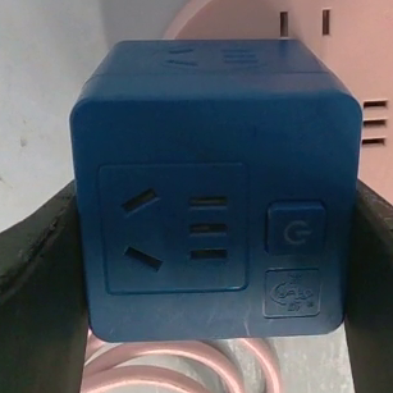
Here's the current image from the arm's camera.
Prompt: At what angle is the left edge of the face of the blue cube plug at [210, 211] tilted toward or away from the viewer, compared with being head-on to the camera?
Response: 3° toward the viewer

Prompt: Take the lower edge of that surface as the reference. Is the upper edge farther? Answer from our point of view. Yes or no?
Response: no

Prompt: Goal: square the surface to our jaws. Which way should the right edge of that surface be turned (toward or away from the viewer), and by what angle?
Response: turn it 4° toward the viewer

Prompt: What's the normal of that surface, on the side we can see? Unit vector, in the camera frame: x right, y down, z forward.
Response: (0.03, 0.45, -0.89)

